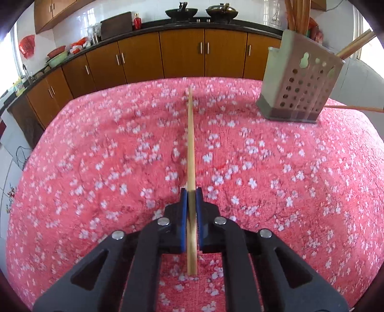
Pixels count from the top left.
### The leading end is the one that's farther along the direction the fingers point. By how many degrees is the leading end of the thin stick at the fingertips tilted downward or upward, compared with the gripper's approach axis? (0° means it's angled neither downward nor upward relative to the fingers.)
up by 37°

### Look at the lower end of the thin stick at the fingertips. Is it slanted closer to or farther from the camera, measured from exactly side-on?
closer

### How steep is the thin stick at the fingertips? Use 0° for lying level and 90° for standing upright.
0°

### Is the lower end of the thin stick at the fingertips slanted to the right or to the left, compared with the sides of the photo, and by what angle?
right by 1°

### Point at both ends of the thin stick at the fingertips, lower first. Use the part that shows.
x=192, y=274 and x=190, y=87

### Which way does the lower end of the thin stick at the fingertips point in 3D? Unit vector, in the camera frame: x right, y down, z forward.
[0.01, 0.79, -0.61]

